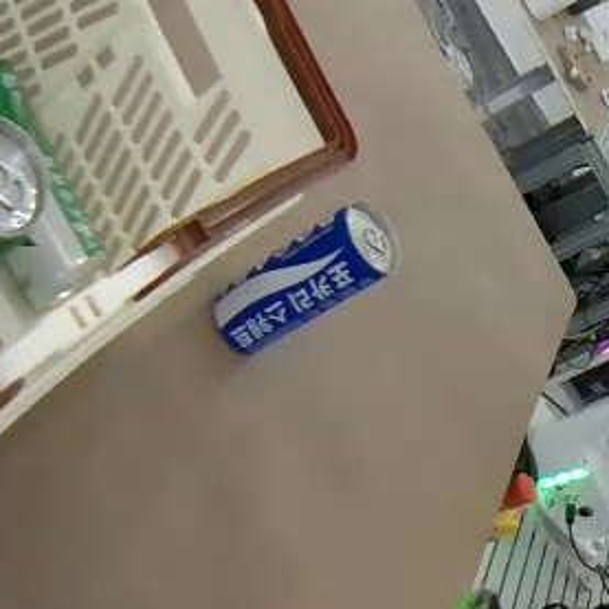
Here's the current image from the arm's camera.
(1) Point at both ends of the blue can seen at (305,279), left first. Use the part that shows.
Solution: (222,335) and (389,226)
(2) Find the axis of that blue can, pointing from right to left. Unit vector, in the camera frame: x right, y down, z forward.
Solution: x=-0.72, y=0.44, z=0.53
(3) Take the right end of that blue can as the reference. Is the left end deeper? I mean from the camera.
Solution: Yes
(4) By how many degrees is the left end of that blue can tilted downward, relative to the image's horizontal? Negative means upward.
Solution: 33
